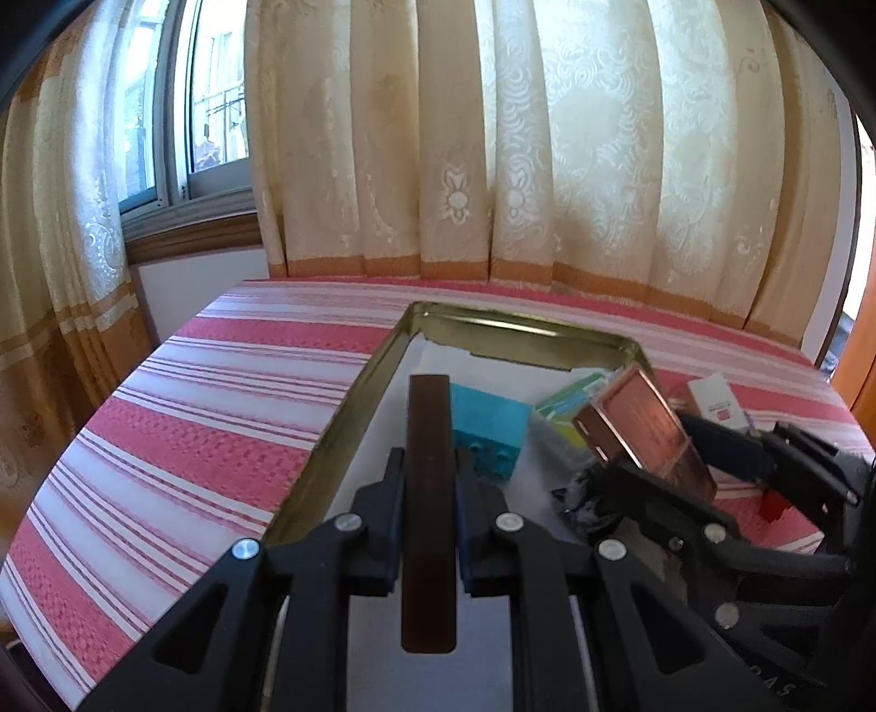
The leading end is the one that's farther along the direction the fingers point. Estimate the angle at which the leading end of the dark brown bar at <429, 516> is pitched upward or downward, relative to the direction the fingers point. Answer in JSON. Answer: {"direction": "up", "degrees": 37}
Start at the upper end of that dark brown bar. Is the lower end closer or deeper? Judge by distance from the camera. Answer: Closer
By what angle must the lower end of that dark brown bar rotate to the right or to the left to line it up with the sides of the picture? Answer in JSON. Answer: {"turn": "none", "degrees": 0}
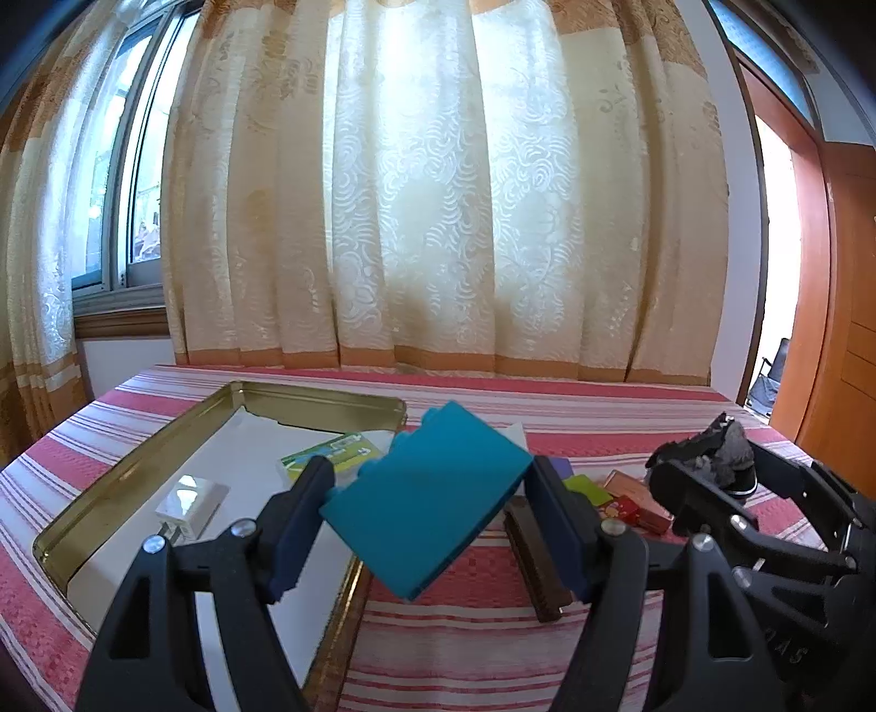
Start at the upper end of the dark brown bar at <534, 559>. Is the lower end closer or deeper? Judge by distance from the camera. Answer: Closer
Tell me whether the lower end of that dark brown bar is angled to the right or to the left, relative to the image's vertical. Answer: Right
